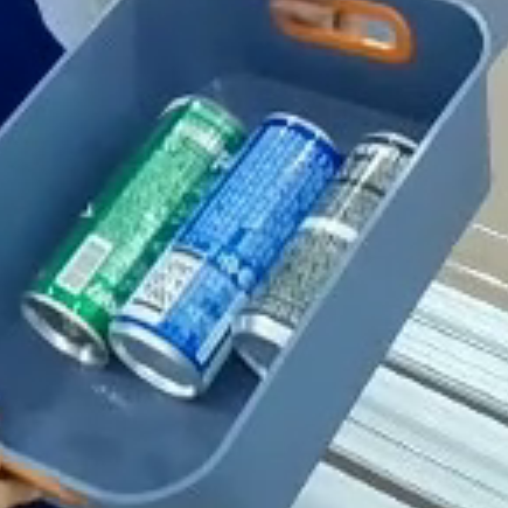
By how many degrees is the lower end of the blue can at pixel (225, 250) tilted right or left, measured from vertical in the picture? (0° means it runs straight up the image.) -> 33 degrees left
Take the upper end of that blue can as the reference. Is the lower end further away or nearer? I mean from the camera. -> Nearer
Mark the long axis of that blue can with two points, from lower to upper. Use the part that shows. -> (142, 379) and (311, 123)
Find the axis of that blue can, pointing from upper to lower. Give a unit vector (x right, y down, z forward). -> (-0.48, 0.75, -0.45)
